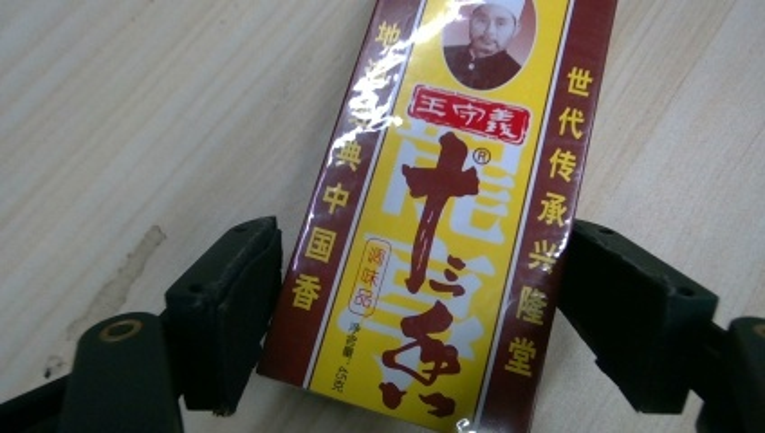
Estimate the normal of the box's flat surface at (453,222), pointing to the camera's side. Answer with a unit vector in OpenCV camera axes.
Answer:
x=-0.06, y=-0.14, z=-0.99
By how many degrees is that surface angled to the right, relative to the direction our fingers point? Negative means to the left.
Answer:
-4
